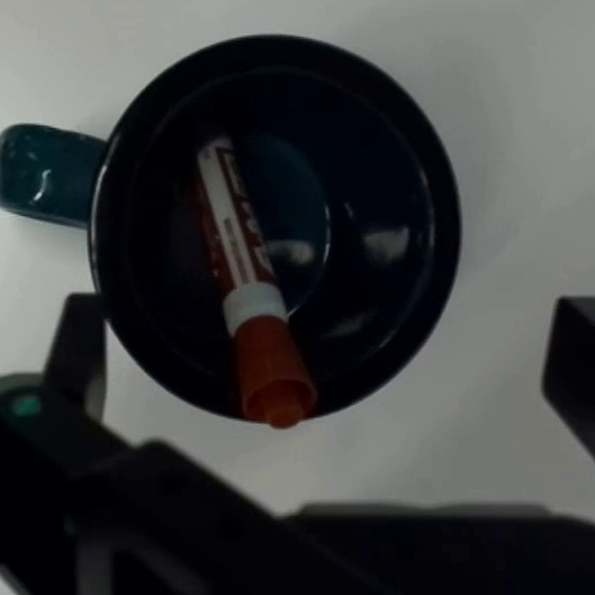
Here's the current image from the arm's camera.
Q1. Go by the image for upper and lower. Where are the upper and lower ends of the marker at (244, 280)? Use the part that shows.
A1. (204, 137) and (285, 427)

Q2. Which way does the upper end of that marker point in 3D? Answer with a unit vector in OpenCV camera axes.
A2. [-0.24, -0.73, 0.64]

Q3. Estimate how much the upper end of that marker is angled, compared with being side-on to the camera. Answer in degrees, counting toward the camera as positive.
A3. -44

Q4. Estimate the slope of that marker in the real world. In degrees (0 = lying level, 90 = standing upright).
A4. 46°

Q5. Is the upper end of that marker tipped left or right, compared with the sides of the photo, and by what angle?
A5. 16° left

